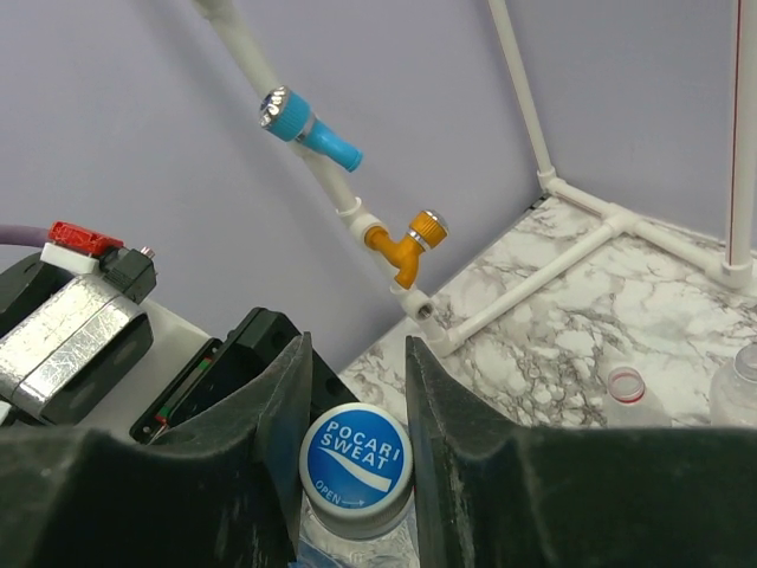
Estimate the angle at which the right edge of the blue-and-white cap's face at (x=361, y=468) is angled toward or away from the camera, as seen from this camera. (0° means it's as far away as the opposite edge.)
Toward the camera by 5°

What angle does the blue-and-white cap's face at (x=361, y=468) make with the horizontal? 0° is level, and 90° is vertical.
25°

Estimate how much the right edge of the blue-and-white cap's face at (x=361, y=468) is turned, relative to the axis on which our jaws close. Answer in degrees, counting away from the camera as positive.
-2

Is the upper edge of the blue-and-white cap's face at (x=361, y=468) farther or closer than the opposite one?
Farther

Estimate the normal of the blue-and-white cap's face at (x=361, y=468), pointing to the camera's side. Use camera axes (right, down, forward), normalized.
x=-0.05, y=-0.59, z=-0.81

